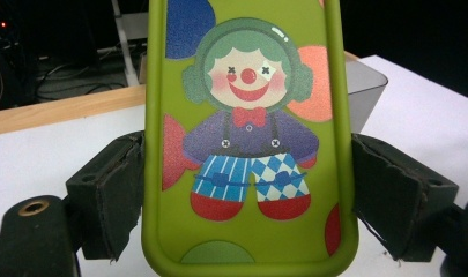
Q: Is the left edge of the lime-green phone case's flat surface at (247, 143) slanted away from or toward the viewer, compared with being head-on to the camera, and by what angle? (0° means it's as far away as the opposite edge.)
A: 7° toward
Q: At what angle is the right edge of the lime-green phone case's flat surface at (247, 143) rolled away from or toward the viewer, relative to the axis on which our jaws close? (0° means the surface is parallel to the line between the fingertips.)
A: 1° away
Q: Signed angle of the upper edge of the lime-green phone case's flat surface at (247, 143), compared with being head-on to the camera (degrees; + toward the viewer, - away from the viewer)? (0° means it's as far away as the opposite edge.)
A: -6
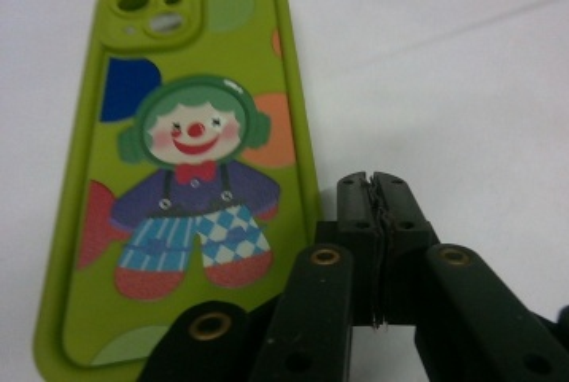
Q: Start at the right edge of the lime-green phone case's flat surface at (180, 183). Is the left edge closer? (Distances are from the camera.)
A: no
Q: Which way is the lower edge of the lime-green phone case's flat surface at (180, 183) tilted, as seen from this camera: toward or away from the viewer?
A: toward
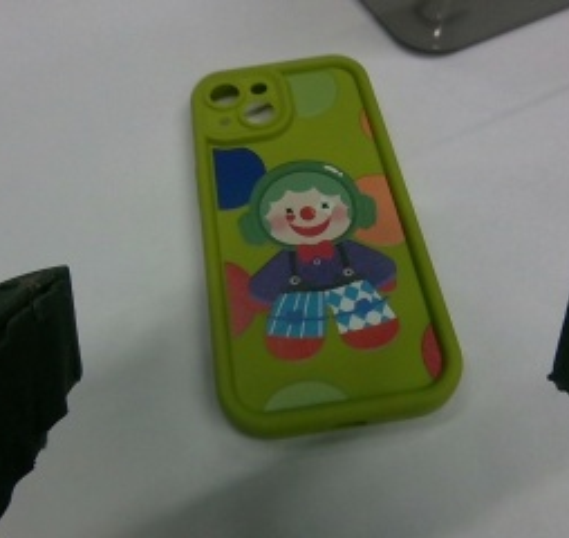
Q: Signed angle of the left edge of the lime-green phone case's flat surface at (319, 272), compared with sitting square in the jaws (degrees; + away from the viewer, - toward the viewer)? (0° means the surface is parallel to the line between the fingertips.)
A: 4
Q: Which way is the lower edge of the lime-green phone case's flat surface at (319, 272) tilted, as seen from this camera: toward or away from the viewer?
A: toward
